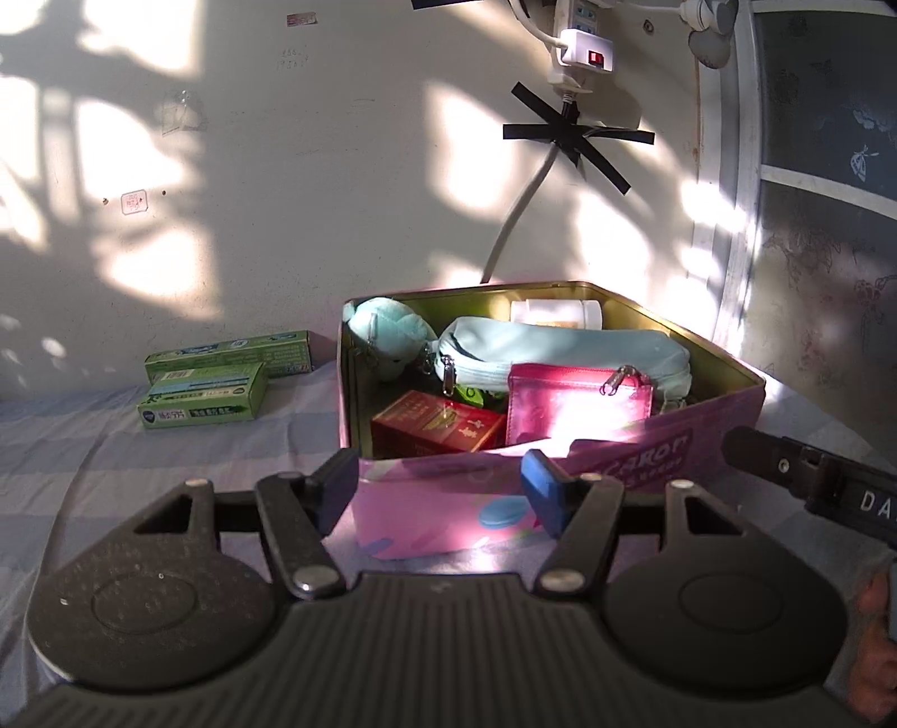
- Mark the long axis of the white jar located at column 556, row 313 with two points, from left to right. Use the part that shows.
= column 510, row 311 and column 603, row 315
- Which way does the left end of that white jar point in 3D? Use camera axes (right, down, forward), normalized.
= x=-0.99, y=-0.04, z=0.14
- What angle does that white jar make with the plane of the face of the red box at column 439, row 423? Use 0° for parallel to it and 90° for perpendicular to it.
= 1 deg
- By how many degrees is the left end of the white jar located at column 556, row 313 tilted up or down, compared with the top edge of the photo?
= Up by 3 deg
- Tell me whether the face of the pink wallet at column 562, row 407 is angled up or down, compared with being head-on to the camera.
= Down
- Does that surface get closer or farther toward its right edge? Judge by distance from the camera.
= Closer
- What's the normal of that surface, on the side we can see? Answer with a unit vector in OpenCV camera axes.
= x=-0.46, y=0.22, z=-0.86
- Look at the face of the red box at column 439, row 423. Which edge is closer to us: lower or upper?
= Lower
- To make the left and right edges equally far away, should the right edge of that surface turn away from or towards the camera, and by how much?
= Turn it away from the camera by 2 deg
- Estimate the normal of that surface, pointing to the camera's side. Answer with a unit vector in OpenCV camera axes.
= x=-0.01, y=-0.90, z=-0.44
